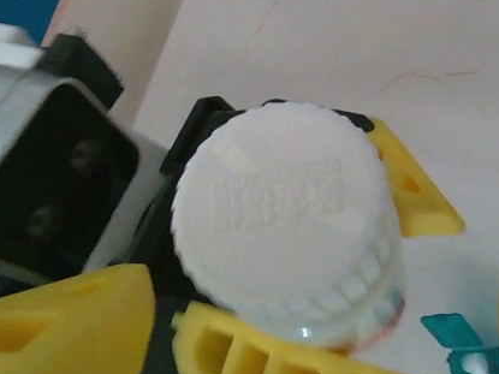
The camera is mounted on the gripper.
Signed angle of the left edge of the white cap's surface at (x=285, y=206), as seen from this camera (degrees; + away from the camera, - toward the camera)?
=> 11
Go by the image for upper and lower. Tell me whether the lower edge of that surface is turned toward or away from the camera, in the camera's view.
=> toward
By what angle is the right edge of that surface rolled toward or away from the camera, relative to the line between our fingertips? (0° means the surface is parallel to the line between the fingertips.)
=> toward by 6°
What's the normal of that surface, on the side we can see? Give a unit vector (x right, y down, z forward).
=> (-0.24, -0.34, -0.91)
